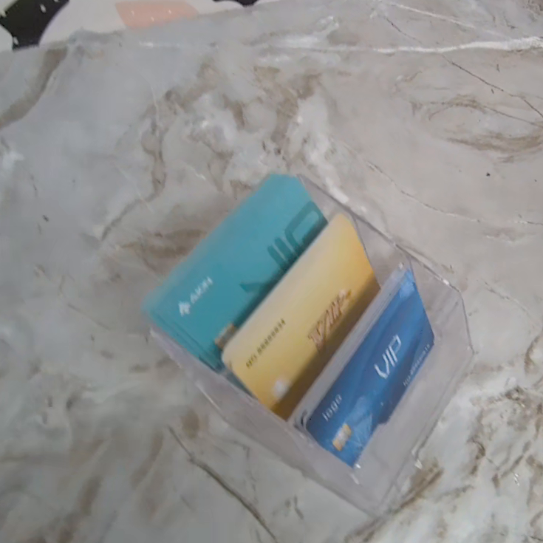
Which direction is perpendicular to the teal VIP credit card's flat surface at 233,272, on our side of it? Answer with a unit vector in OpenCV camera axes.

x=0.47, y=-0.07, z=-0.88

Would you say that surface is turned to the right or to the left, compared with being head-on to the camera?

Right

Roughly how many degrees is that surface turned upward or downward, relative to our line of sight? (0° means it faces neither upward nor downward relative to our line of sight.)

4° up

